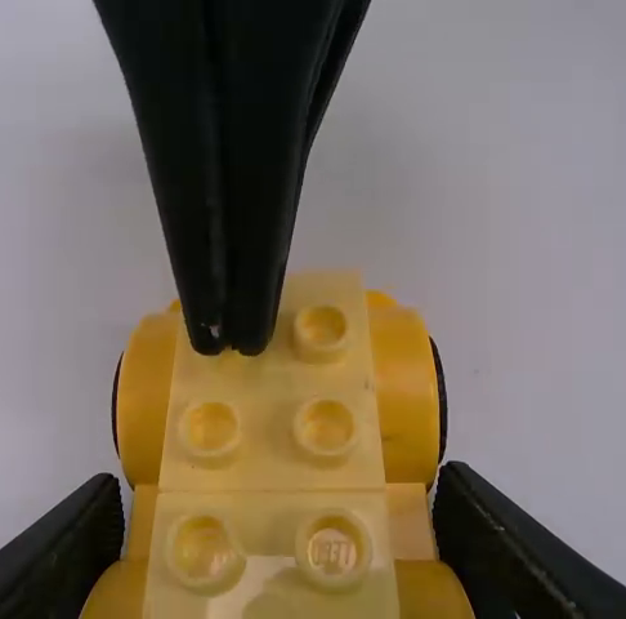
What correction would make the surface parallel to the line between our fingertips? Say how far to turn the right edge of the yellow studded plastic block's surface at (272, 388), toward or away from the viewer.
Turn it away from the viewer by 2 deg.
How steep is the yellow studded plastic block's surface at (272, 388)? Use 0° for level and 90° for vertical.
1 deg.
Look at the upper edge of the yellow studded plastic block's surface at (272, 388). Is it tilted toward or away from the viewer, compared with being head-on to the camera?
Away from the viewer.
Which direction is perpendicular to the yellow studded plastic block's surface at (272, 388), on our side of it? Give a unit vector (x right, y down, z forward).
x=0.03, y=-0.54, z=-0.84
